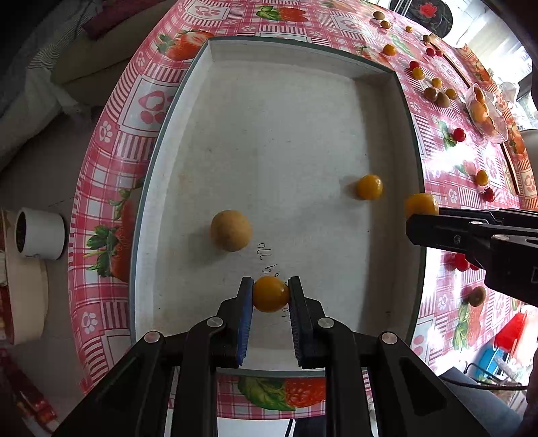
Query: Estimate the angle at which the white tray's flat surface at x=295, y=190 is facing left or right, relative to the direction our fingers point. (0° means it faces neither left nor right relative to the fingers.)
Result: 3° right
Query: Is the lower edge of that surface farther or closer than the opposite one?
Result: closer
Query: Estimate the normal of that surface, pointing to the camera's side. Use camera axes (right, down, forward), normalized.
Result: x=0.05, y=-0.17, z=-0.98
